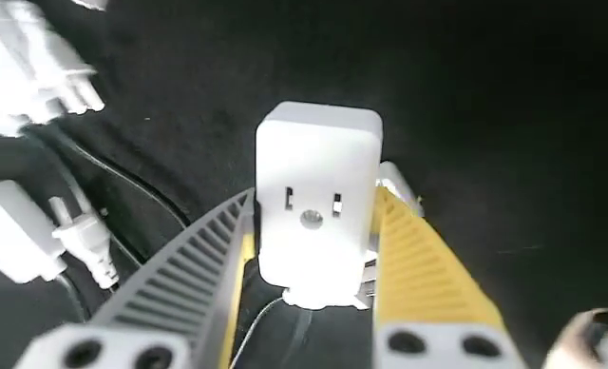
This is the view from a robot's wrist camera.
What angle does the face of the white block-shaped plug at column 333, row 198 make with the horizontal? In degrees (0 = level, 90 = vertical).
4 degrees
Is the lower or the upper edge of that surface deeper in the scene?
the lower edge
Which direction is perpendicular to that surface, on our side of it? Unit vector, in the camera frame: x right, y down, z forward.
x=-0.16, y=0.44, z=-0.89
